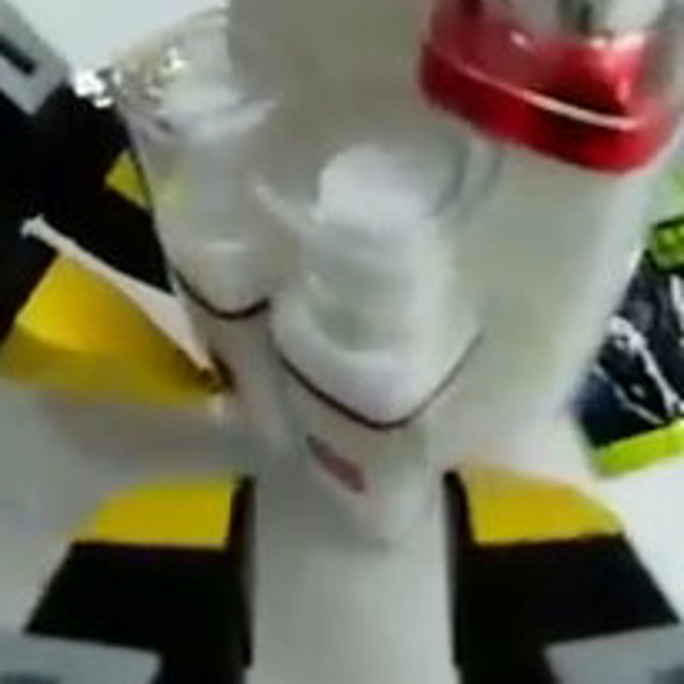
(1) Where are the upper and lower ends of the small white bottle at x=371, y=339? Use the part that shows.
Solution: x=374, y=135 and x=367, y=541
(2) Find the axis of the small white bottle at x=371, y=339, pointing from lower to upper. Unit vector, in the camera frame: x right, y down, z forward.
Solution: [-0.02, -0.64, -0.76]
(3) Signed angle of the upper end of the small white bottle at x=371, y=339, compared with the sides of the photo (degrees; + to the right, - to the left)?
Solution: 1
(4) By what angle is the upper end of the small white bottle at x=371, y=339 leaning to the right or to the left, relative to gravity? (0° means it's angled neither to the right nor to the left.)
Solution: 3° to the right.
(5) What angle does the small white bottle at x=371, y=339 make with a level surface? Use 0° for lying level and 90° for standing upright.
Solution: 80°.
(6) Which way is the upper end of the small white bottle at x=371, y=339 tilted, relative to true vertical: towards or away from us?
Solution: Away from us.
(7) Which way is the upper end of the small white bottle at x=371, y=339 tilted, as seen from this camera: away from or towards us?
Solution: Towards us.
